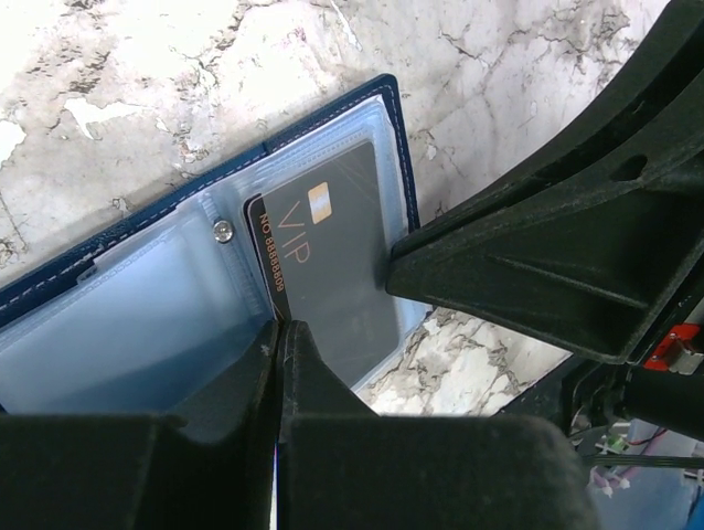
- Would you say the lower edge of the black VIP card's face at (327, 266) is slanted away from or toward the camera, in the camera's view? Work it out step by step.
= Normal (right, down, forward): [0.72, 0.18, -0.67]
Result: away from the camera
